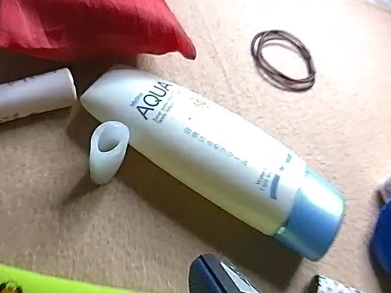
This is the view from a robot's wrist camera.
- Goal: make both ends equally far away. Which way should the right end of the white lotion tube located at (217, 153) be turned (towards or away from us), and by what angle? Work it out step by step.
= Ends: right (334, 240); left (93, 74)
Axis, left to right (right, down, forward): (0.83, 0.55, -0.08)
Result: Turn it 1 deg away from us.
